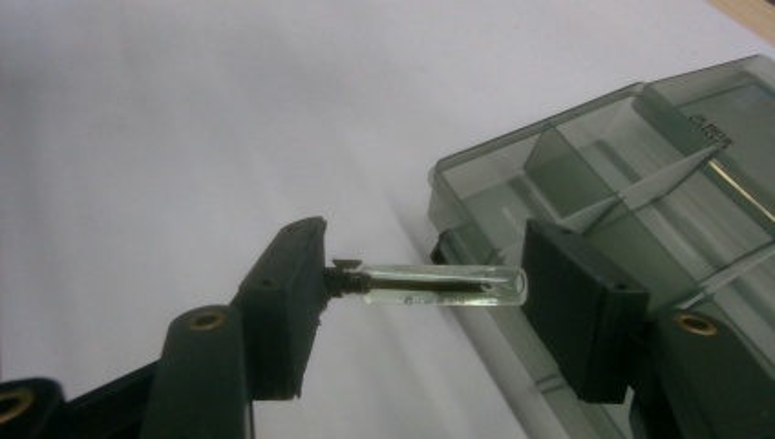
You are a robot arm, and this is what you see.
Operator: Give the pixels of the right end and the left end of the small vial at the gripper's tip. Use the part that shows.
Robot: (525, 285) and (334, 285)
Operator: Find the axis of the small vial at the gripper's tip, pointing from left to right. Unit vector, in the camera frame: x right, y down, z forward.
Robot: [1.00, -0.01, -0.03]
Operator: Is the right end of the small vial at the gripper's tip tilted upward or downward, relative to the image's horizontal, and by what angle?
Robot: 0 deg
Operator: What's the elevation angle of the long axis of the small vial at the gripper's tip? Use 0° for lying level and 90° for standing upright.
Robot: 4 deg
